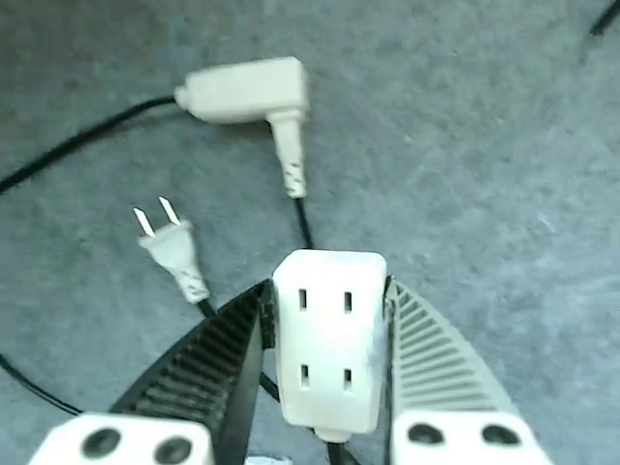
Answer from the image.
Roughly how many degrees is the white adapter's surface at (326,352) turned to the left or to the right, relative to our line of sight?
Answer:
12° to the left.
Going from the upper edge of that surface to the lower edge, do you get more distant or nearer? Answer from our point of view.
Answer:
More distant.
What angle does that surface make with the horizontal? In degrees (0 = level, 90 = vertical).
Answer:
9°.
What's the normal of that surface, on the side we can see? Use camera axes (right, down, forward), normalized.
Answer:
x=-0.23, y=0.18, z=-0.96
